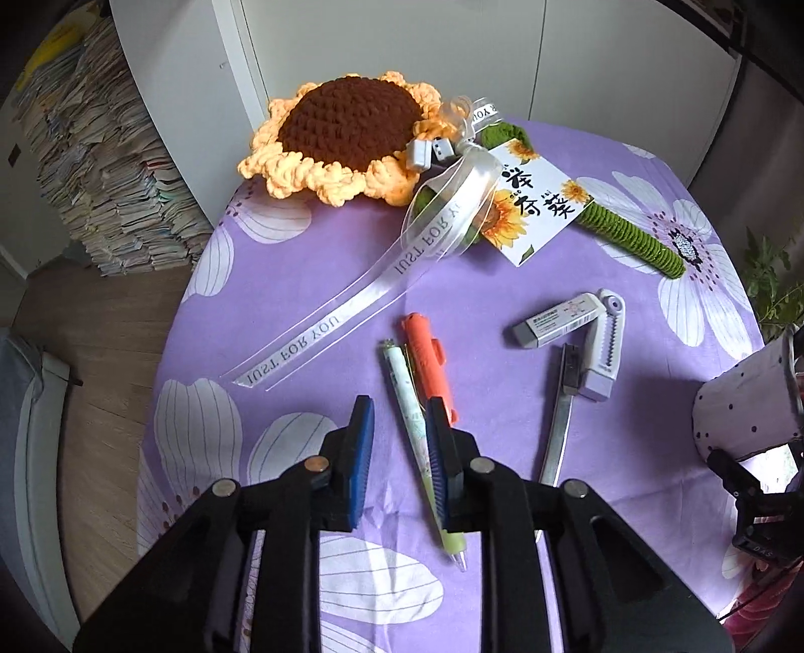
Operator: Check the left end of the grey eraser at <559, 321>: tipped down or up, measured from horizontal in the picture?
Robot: Down
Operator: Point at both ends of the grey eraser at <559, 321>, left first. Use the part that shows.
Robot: <516, 342> and <601, 299>
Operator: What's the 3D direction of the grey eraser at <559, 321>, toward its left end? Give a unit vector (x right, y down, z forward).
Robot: [-0.91, 0.41, 0.09]
